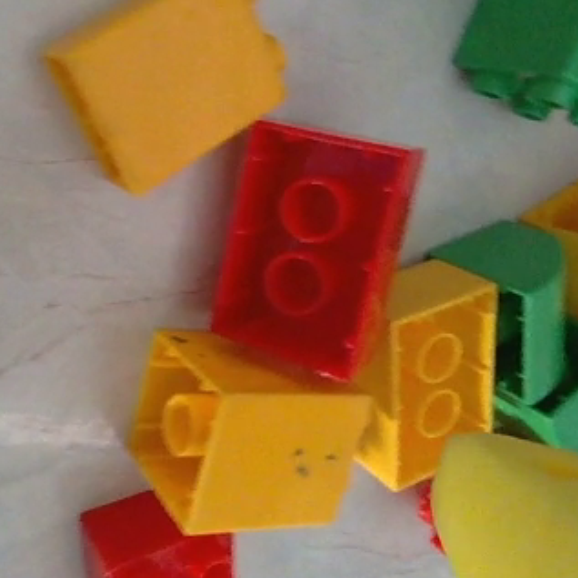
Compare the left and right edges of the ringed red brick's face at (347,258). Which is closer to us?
The right edge.

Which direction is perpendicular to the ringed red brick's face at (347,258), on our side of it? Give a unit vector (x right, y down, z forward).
(-0.34, 0.10, -0.93)

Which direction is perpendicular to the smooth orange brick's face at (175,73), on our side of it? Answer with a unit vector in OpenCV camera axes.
(0.56, 0.34, -0.75)

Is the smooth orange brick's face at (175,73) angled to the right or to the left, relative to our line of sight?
Right.

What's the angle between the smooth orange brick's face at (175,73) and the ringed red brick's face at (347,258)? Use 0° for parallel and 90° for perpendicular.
57 degrees.

